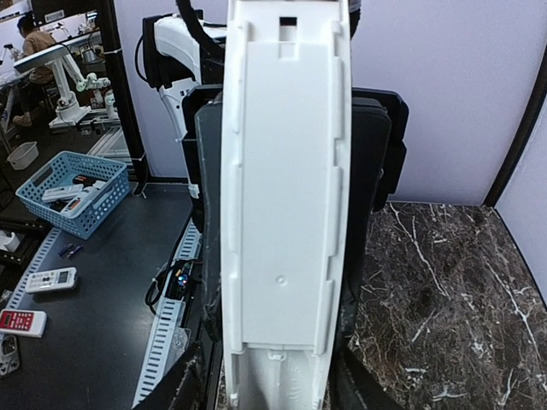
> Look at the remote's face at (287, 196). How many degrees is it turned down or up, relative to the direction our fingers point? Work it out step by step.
Normal (right, down, forward): x=-0.01, y=0.10, z=-0.99
Fingers: x=-0.02, y=-0.43, z=0.90
Result: up by 19°
